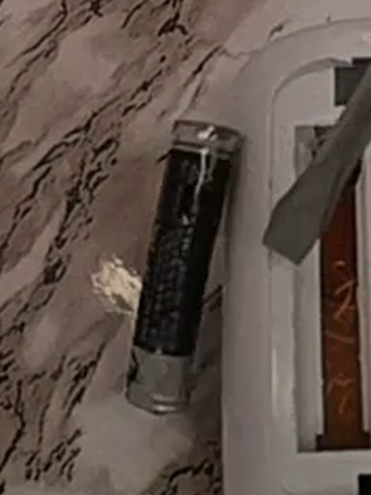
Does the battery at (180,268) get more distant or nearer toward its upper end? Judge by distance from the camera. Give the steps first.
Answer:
Ends: upper (214,125); lower (152,412)
Axis, lower to upper (right, down, forward): x=0.21, y=-0.97, z=-0.13
Result: Nearer.
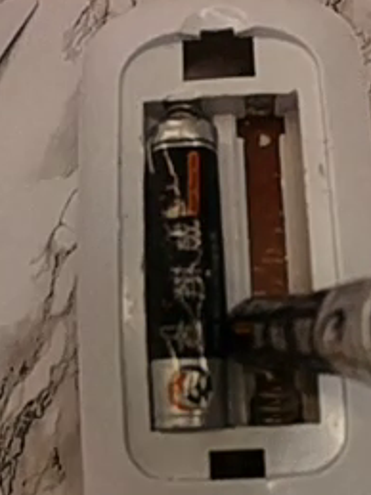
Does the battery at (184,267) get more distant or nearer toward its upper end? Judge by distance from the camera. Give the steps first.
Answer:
Ends: upper (182,104); lower (187,430)
Axis, lower to upper (right, down, forward): x=-0.02, y=-0.97, z=0.25
Result: More distant.
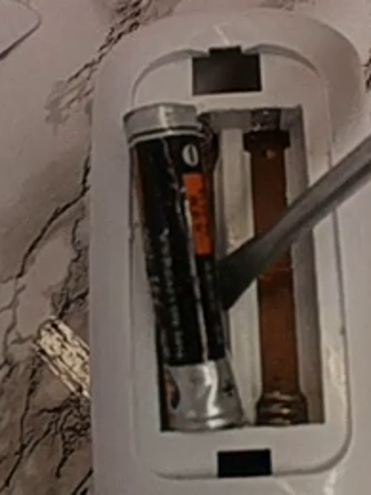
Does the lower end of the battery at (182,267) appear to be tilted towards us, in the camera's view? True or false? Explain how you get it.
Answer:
Ends: lower (206,431); upper (160,104)
Axis, upper to lower (right, down, forward): x=0.14, y=0.96, z=-0.25
Result: True.
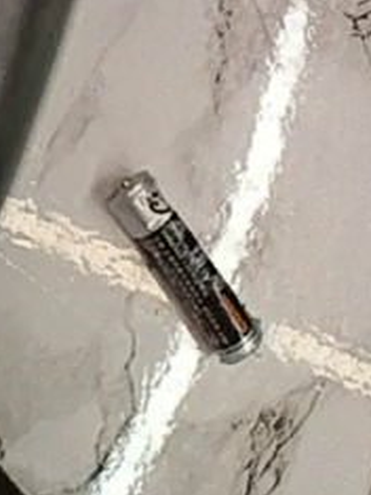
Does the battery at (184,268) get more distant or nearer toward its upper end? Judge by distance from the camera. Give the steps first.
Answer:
Ends: upper (122,180); lower (243,359)
Axis, lower to upper (right, down, forward): x=-0.58, y=-0.79, z=-0.19
Result: Nearer.
